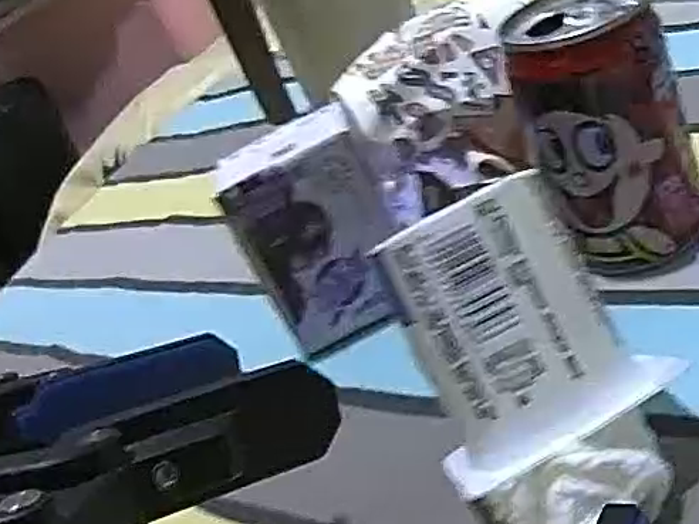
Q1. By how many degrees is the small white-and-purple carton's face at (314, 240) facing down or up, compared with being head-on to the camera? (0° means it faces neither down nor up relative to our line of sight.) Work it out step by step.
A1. Normal (right, down, forward): (0.16, 0.44, -0.88)
Result: Down by 25°.

